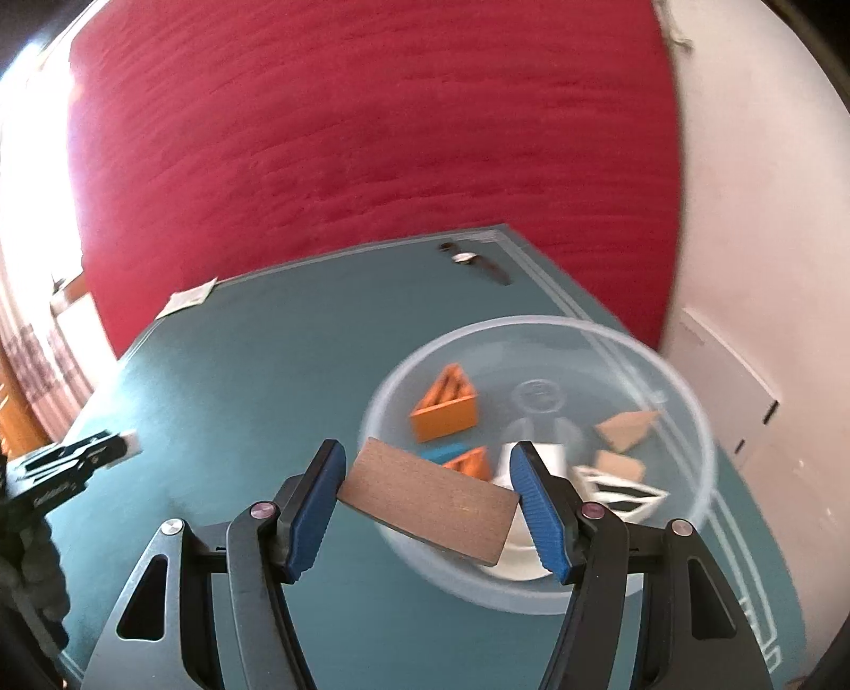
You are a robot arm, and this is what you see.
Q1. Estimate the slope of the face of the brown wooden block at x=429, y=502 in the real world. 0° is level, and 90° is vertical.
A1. 16 degrees

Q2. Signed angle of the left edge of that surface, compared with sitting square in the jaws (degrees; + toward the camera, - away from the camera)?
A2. 1

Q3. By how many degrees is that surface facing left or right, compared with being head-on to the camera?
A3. right by 2 degrees

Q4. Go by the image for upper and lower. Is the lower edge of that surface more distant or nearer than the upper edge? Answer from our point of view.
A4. nearer

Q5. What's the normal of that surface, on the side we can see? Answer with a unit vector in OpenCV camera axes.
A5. x=0.02, y=-0.66, z=-0.75

